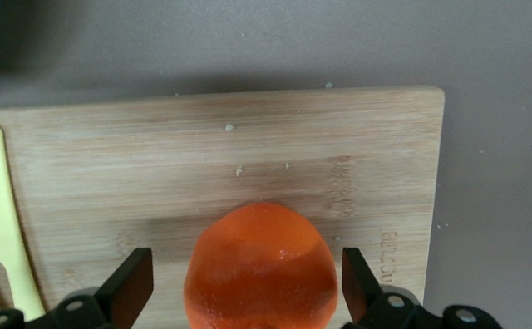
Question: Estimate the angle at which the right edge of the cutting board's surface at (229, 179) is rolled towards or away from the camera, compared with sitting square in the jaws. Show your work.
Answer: Normal (right, down, forward): x=0.04, y=0.35, z=-0.94
Line between the fingertips: x=1.00, y=-0.02, z=-0.01
Result: 3° away from the camera

